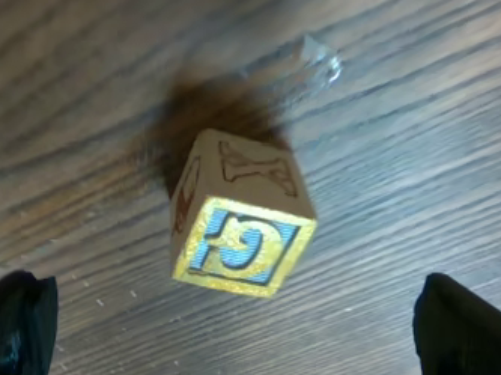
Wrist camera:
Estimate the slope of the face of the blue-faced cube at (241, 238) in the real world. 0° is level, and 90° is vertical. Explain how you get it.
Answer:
Normal (right, down, forward): (0.12, 0.59, -0.80)
Up: (0.10, 0.61, -0.78)
Result: 2 deg
